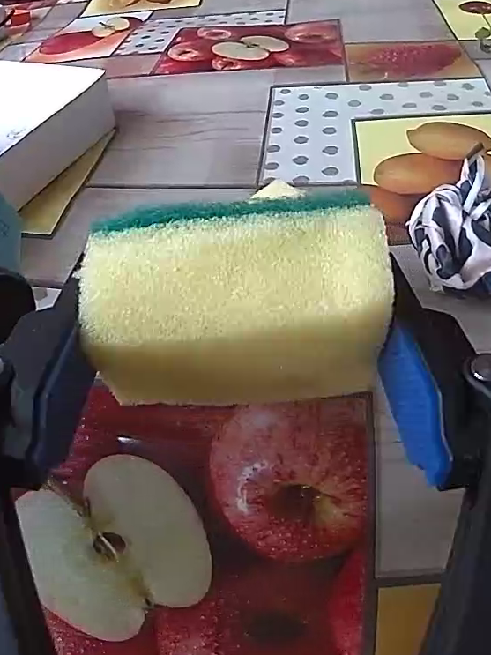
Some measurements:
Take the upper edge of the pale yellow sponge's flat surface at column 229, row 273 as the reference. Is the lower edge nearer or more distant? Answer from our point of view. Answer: nearer
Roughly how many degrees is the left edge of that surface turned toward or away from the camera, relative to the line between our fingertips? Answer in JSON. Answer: {"direction": "away", "degrees": 11}
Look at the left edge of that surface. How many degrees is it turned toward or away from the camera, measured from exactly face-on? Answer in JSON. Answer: {"direction": "away", "degrees": 12}
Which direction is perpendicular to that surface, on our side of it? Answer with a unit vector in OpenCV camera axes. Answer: x=-0.17, y=-0.25, z=-0.95
